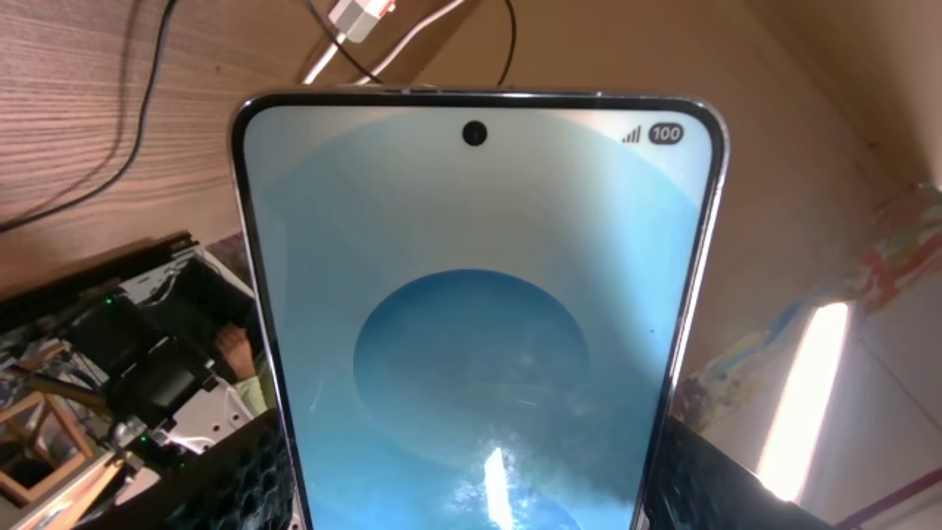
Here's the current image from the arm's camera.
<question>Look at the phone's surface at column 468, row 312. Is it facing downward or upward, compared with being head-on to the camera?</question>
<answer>Downward.</answer>
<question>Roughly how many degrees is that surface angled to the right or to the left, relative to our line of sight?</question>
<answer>2 degrees to the left.</answer>
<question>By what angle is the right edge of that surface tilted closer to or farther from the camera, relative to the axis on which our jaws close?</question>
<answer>1 degree closer to the camera.</answer>
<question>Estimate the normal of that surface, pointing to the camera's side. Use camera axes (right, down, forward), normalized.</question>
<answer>(-0.02, 0.36, -0.93)</answer>
